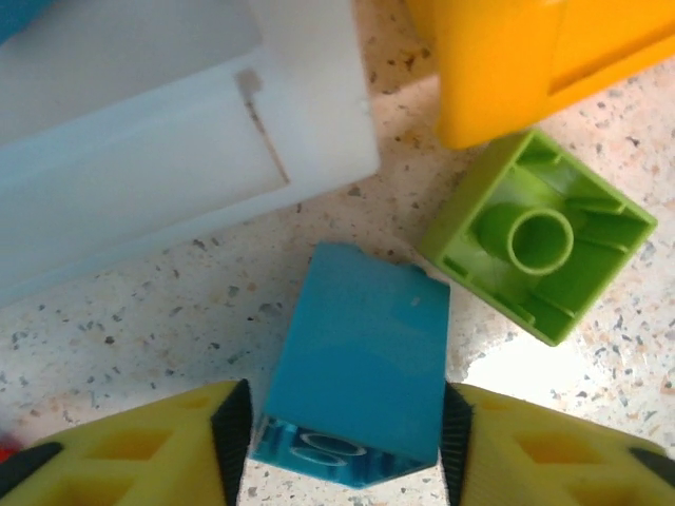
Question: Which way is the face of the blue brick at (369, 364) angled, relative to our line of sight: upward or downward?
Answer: Up.

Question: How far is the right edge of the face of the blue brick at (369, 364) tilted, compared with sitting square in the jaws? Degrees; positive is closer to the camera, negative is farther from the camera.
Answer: -18

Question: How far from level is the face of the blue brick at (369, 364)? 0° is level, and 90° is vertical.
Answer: 49 degrees.

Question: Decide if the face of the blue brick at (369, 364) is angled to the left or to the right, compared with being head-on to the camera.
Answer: Right.

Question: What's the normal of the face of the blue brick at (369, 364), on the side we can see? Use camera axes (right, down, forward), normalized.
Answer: [0.29, -0.57, -0.77]

